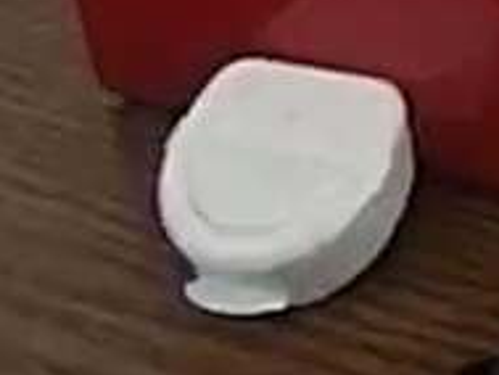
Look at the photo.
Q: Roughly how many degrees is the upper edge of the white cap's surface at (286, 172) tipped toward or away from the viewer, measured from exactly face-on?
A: Away by 42 deg
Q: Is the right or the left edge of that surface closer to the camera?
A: Right
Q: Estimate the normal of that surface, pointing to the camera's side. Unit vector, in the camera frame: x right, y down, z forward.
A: (-0.33, -0.63, -0.71)
